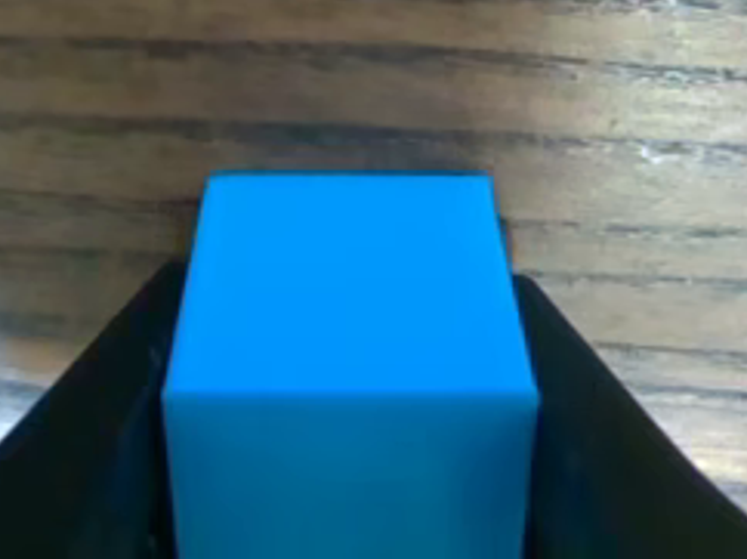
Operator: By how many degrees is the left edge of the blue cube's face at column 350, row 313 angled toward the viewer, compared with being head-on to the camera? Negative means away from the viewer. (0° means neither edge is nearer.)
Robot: 3
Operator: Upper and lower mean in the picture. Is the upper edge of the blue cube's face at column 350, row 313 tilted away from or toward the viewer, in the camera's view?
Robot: Away
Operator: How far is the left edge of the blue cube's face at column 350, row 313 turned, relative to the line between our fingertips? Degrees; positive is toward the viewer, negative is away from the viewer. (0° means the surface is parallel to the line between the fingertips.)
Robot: 4
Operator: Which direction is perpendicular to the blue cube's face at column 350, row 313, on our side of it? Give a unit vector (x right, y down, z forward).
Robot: x=0.05, y=-0.72, z=-0.69
